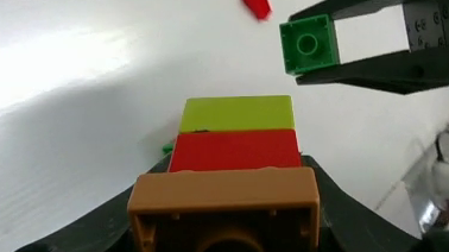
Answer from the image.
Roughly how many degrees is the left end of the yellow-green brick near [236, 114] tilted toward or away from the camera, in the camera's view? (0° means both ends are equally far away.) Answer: away by 5 degrees
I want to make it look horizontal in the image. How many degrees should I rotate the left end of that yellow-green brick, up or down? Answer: turn it up by 2 degrees
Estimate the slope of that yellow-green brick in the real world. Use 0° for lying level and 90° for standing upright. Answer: 48 degrees
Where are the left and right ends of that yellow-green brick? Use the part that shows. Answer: [179, 116] and [293, 111]
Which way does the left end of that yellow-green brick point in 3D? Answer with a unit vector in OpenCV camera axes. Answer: [-0.99, 0.04, 0.11]
